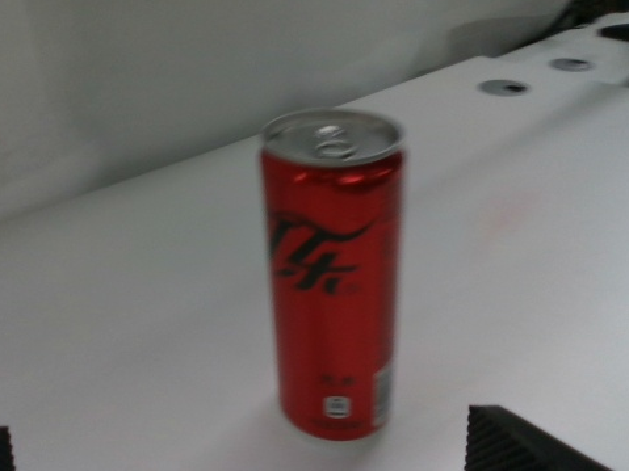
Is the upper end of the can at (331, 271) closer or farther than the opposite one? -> Closer
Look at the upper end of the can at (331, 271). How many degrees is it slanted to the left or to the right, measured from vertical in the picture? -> 0 deg
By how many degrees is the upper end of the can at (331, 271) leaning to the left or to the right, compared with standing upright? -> To the right by 2 deg
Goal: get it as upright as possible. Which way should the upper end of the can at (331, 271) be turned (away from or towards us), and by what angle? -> Turn it towards us by 1 deg
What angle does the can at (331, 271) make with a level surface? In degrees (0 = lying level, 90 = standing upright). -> 88 deg
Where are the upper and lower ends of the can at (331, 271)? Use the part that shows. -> (331, 109) and (332, 439)
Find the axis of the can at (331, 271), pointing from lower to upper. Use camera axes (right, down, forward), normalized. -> x=-0.02, y=-0.83, z=-0.56
